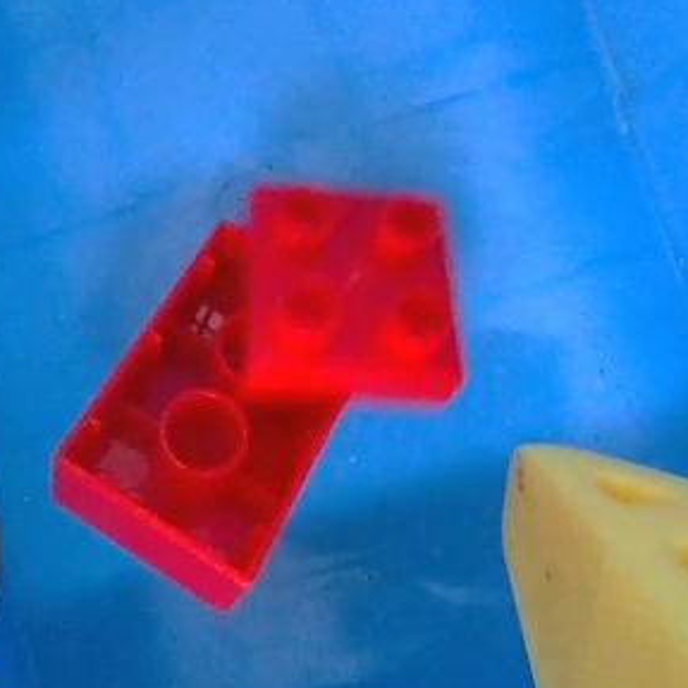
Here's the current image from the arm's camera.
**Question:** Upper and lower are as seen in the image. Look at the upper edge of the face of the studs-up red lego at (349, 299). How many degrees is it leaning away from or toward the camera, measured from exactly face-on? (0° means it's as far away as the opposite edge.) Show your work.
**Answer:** Normal (right, down, forward): (0.17, -0.30, -0.94)
Result: Away by 20°

